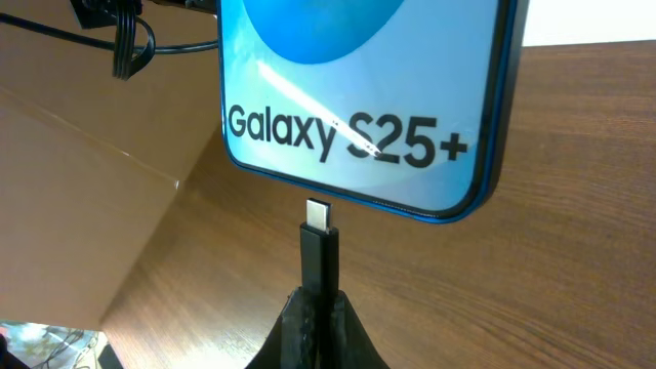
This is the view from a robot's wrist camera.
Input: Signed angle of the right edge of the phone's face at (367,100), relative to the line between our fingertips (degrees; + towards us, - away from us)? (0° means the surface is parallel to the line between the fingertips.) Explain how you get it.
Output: Normal (right, down, forward): (-0.61, 0.17, -0.78)
Line between the fingertips: (1.00, 0.01, 0.00)
Result: 37
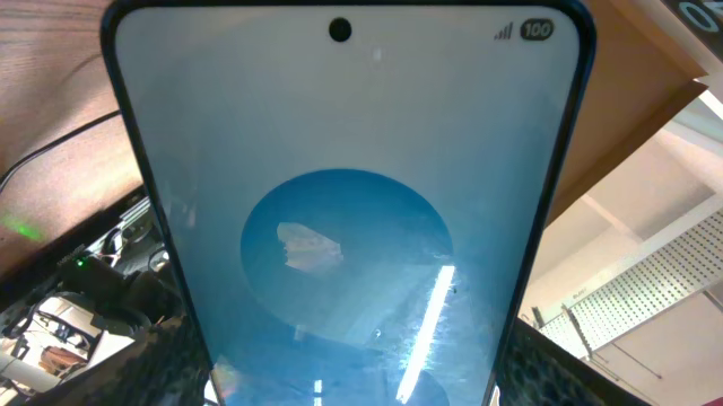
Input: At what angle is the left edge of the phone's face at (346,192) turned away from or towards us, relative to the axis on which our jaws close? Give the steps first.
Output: Normal (right, down, forward): (-0.04, 0.47, -0.88)
Line between the fingertips: (1.00, 0.01, 0.00)
Result: Away by 2 deg.
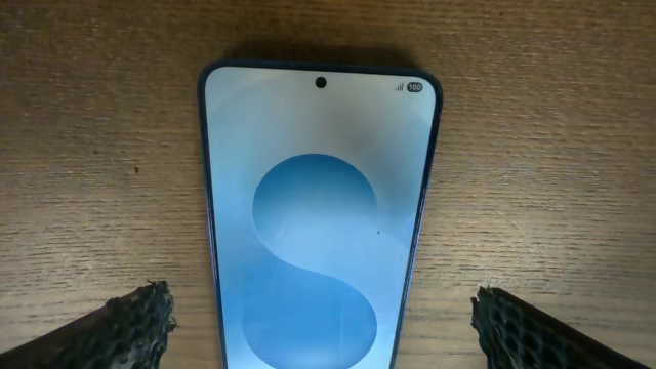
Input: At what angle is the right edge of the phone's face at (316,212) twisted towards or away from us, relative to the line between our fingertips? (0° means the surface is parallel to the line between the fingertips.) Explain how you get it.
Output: Normal (right, down, forward): (0.00, 0.37, -0.93)
Line between the fingertips: (1.00, 0.01, 0.00)
Result: 0 deg.
